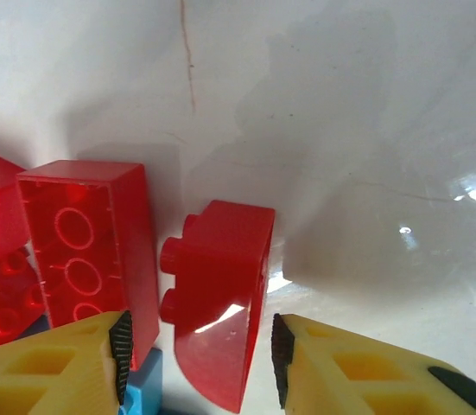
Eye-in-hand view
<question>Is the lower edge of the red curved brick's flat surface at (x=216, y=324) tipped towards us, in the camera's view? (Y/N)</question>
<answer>N</answer>
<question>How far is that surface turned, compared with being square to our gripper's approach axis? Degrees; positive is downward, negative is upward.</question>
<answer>-3</answer>
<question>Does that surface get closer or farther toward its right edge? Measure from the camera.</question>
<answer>closer</answer>
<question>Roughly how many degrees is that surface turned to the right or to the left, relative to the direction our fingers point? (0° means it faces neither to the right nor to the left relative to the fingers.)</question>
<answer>21° left</answer>
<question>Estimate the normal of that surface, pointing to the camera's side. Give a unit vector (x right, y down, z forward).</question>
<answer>[-0.26, 0.37, -0.89]</answer>
